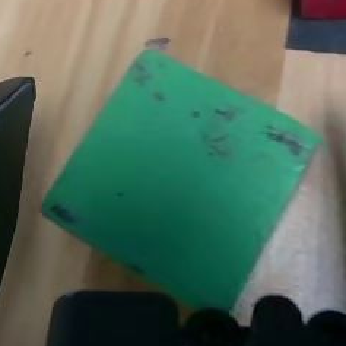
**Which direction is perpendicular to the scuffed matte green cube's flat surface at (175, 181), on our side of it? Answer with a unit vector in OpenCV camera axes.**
(-0.09, -0.21, -0.97)

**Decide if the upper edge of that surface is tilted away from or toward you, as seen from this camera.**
away from me

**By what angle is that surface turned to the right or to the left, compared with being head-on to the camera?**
5° to the left

